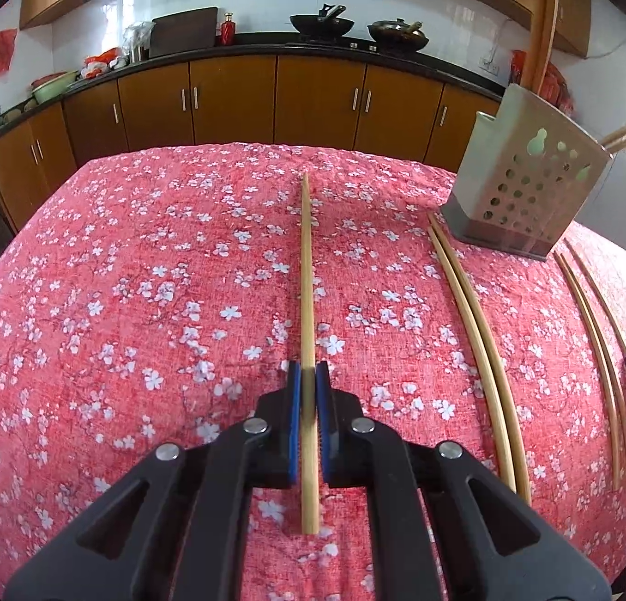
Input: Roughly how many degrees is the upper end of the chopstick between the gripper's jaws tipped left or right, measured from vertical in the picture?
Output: left by 1°
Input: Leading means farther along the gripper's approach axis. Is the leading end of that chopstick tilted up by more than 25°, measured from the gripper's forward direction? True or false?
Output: true
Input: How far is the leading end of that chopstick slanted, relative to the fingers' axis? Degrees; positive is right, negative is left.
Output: -1
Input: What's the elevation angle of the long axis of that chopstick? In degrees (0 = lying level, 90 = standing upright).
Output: 1°
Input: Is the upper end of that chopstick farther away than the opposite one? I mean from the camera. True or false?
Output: true
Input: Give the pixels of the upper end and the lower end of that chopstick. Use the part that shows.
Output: <305, 172> and <310, 534>
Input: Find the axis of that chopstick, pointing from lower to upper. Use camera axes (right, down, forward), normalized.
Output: (-0.02, -0.78, 0.63)
